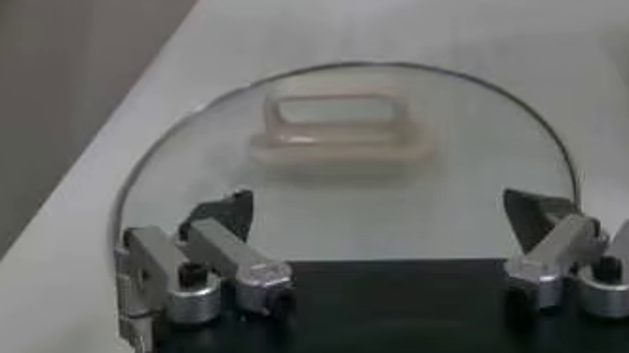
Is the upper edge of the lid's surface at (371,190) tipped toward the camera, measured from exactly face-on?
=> No.
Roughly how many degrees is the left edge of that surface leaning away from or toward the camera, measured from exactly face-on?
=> 7° away.
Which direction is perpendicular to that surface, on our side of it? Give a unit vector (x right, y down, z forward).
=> (-0.13, -0.76, -0.63)
